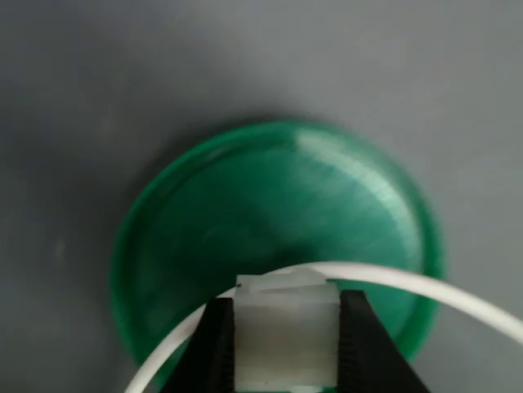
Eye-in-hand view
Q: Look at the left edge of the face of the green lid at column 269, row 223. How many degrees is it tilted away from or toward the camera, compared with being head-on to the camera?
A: toward by 3 deg
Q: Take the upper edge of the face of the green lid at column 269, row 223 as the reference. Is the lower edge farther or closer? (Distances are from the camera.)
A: farther
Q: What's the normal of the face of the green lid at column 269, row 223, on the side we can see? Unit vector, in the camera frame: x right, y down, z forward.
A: (0.03, 0.31, -0.95)
